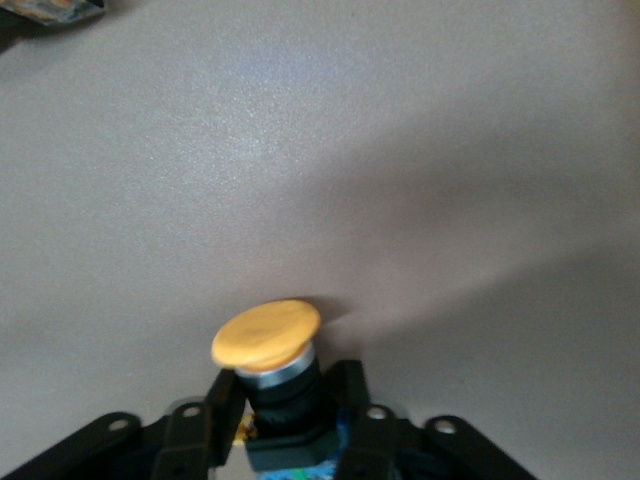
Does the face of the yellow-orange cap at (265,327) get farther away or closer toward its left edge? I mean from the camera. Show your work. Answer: Normal (right, down, forward): [-0.21, -0.89, -0.41]
Result: Farther away
